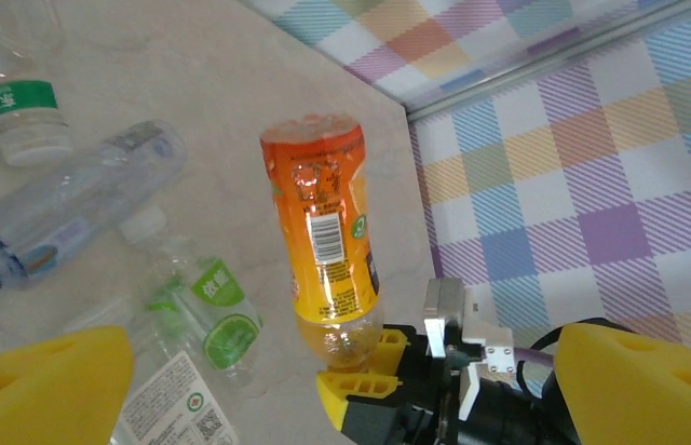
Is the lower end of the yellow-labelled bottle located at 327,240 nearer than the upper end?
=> Nope
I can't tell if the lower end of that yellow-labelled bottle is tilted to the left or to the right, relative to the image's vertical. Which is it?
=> Right
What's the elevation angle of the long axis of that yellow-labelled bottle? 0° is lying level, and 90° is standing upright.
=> 21 degrees
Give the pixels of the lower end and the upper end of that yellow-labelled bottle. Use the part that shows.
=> 347,372 and 308,116
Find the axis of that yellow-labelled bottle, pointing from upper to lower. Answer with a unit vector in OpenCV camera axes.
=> (0.12, 0.89, 0.45)
